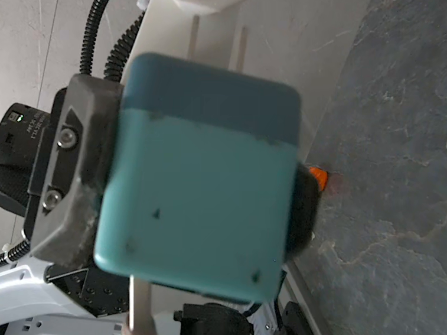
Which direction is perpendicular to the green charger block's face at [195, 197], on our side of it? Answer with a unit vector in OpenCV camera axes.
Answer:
x=0.23, y=-0.05, z=-0.97
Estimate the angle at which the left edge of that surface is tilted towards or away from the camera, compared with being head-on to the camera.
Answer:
towards by 10°
